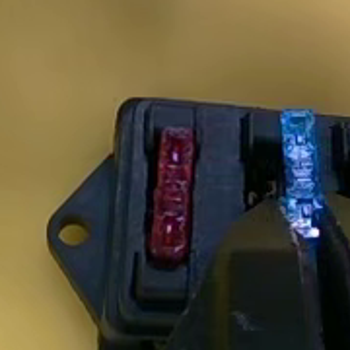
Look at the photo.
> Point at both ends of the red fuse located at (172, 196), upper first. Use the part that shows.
(177, 128) and (167, 265)
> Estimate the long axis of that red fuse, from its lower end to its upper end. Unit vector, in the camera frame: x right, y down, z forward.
x=0.07, y=-0.94, z=0.34
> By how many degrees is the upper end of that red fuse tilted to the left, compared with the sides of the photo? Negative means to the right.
-4
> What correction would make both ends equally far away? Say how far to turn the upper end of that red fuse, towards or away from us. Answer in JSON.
{"turn": "towards", "degrees": 18}
